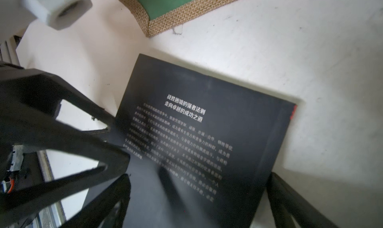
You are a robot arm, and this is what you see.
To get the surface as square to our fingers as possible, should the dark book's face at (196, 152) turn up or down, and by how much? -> Turn it down by 34 deg
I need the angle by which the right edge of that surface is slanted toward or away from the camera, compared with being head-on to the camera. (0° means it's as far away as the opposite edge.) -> Toward the camera by 21 deg
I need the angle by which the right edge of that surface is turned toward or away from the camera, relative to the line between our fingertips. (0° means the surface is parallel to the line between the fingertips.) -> Toward the camera by 22 deg
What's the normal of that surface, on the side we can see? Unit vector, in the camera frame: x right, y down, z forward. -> x=-0.39, y=-0.07, z=-0.92
